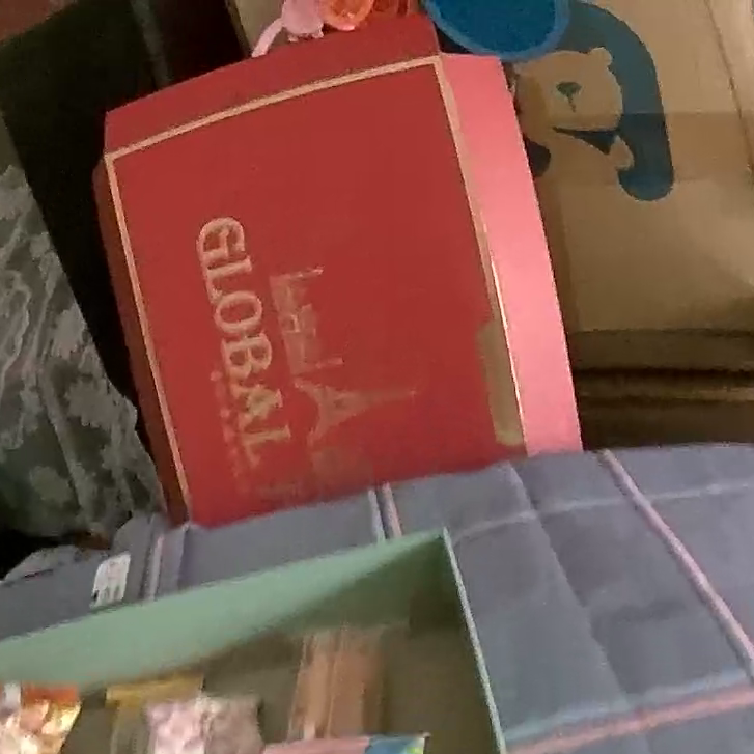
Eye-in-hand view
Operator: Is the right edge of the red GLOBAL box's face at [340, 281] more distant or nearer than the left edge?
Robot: Nearer
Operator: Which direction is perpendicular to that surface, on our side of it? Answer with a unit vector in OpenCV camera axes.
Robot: (-0.19, 0.08, -0.98)
